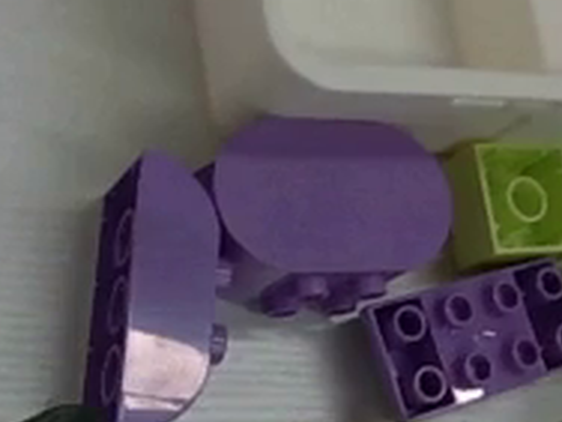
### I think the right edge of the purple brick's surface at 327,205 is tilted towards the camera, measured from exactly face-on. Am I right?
No

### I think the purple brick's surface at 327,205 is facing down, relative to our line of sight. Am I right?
No

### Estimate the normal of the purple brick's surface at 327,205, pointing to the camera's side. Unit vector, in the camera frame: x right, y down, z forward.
(0.39, -0.29, -0.88)

